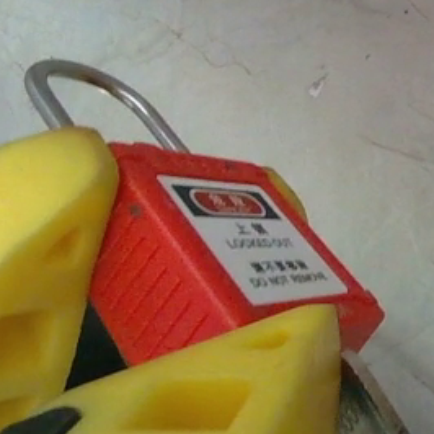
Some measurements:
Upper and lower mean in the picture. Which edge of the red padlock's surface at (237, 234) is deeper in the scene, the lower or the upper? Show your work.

Normal (right, down, forward): x=0.51, y=-0.73, z=-0.45
Result: Upper

